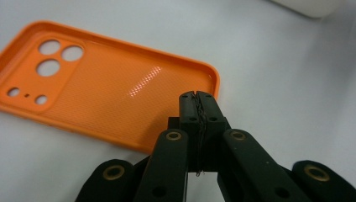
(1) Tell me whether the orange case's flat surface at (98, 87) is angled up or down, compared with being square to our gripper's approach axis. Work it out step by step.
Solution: Normal (right, down, forward): [0.09, -0.44, -0.89]
Fingers: [0.00, -0.30, 0.95]
Result: Up
